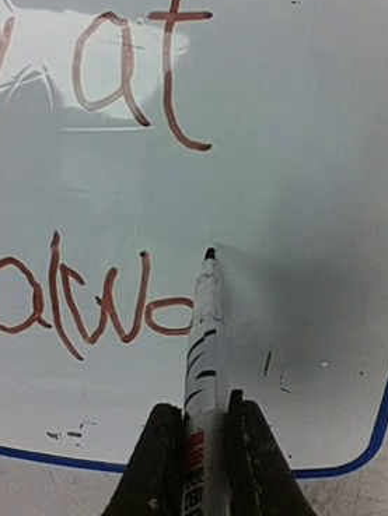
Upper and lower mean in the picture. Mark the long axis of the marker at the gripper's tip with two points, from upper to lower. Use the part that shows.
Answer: (209, 248) and (204, 515)
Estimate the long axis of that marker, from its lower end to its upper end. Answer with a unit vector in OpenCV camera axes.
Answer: [0.04, -0.48, 0.87]
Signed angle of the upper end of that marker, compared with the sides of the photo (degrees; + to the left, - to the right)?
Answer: -1
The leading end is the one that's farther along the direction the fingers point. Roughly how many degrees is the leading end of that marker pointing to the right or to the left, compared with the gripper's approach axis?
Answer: 1° right.
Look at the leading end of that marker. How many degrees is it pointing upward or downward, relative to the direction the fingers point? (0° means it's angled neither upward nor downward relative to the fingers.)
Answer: 6° down.
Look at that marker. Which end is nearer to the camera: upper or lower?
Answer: Lower.
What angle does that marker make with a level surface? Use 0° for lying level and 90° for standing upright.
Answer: 27°.
